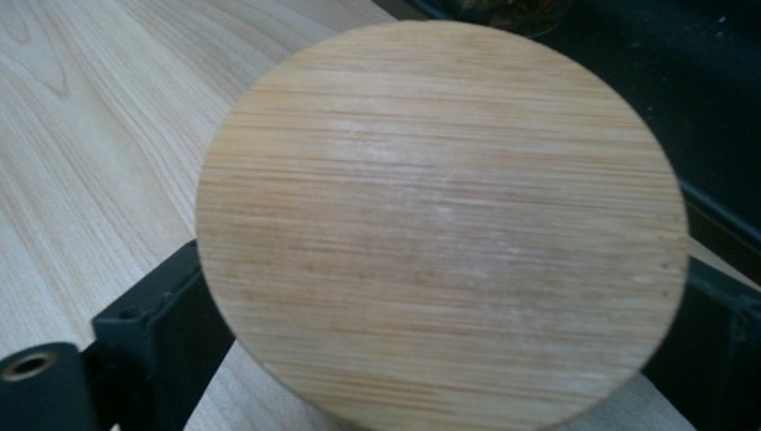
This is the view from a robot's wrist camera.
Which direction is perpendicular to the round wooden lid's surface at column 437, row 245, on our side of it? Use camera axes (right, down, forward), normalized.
x=-0.01, y=-0.47, z=-0.88
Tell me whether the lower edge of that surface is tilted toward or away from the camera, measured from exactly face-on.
toward
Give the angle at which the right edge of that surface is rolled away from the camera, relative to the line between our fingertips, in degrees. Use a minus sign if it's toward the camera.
-1
